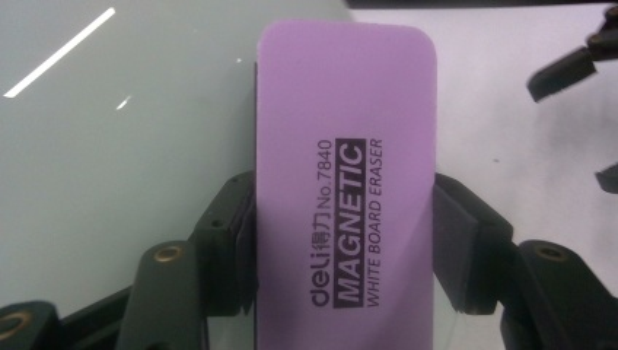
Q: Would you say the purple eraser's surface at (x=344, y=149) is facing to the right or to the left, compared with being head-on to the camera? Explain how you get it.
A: Normal (right, down, forward): x=0.10, y=-0.01, z=-1.00
Result: right
